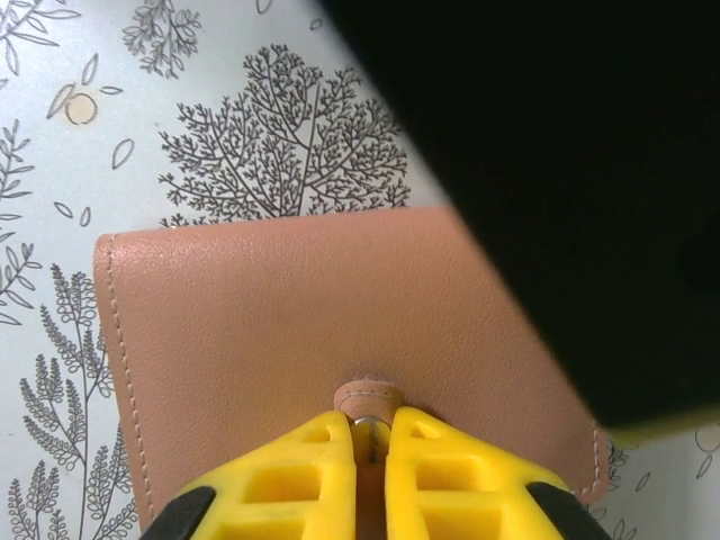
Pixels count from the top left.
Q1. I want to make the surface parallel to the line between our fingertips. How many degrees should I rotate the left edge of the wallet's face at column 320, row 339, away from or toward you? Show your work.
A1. Normal (right, down, forward): [-0.02, 0.04, -1.00]
Line between the fingertips: [1.00, -0.02, -0.01]
Result: Turn it toward me by 1°

